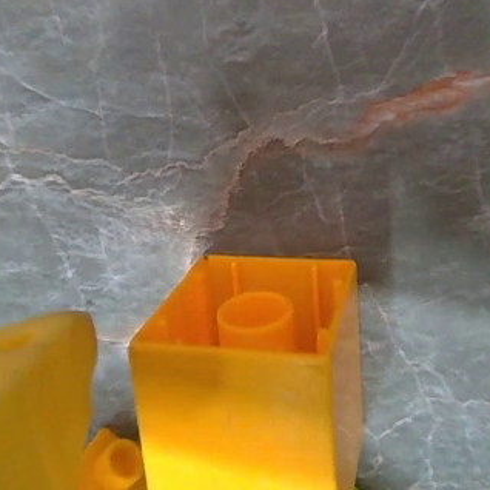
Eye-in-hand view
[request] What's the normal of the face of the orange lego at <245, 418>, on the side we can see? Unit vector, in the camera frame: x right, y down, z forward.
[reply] (-0.29, 0.39, -0.87)
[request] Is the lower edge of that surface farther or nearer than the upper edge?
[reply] farther
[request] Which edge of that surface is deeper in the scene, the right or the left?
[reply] the left edge
